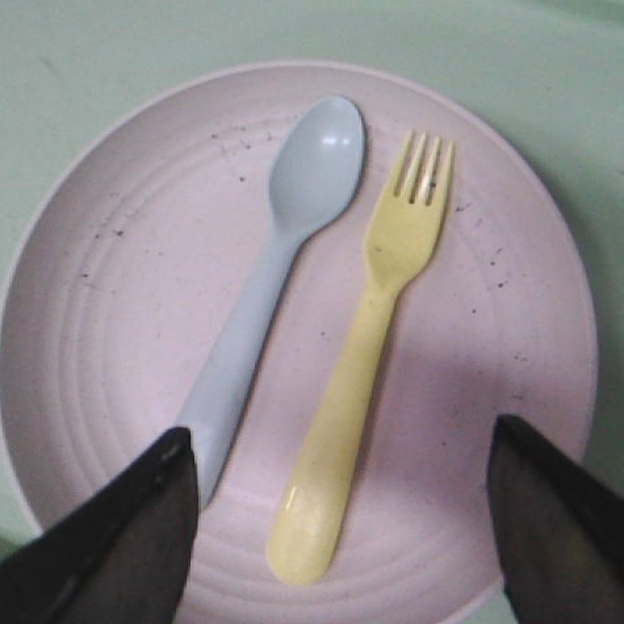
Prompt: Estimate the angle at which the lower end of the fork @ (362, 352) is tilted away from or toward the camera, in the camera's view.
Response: toward by 6 deg

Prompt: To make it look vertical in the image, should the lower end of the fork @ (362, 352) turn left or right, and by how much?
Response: turn it right by 18 deg

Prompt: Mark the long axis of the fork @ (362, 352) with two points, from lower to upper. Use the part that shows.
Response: (287, 583) and (434, 136)

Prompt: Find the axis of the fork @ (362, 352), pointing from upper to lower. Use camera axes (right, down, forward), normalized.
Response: [-0.32, 0.94, -0.13]

